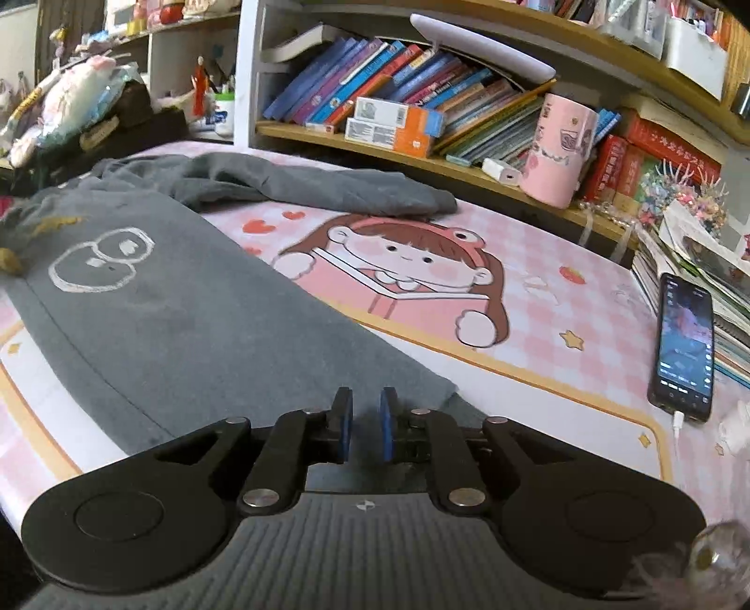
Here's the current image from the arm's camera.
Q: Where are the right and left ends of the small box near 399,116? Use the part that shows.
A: 443,126 and 354,107
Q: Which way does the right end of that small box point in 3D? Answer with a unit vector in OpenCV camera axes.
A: x=0.92, y=0.34, z=-0.19
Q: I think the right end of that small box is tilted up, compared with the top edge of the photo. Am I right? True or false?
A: False.
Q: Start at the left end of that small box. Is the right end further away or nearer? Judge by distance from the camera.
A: Nearer.
